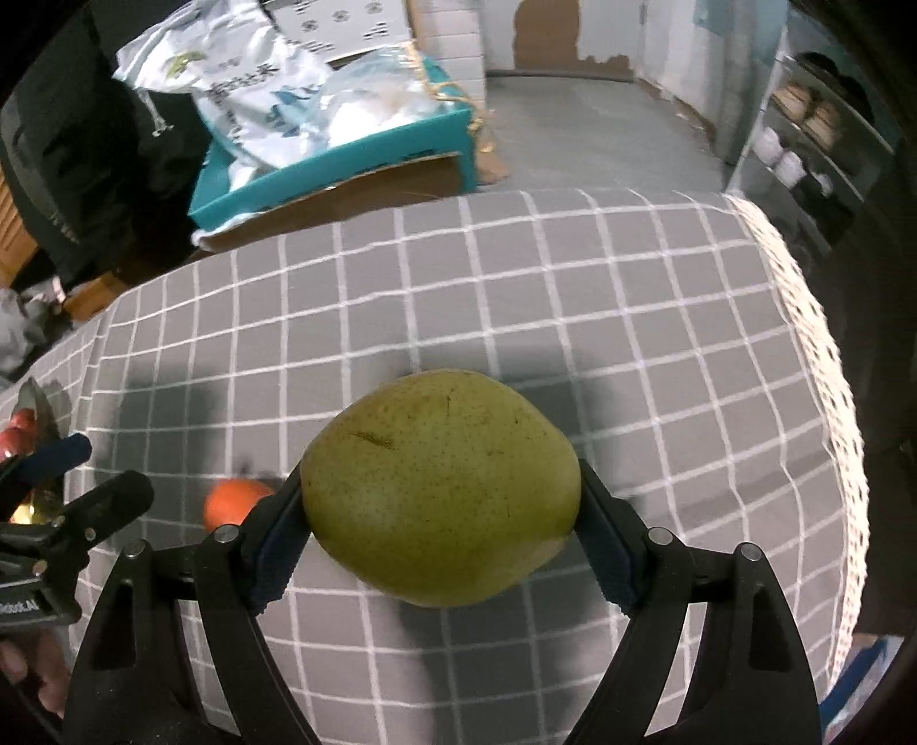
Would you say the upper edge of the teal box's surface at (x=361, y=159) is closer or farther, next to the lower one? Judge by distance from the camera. closer
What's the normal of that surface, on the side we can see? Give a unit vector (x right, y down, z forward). x=0.29, y=0.86, z=-0.41
